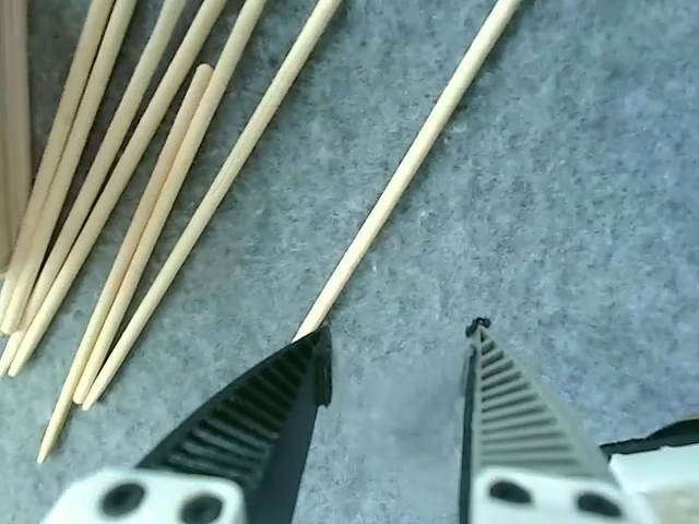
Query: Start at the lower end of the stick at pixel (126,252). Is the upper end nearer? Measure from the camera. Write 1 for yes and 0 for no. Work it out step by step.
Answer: Ends: upper (205,64); lower (38,462)
Axis, lower to upper (right, down, forward): x=0.50, y=-0.79, z=-0.36
Result: 1
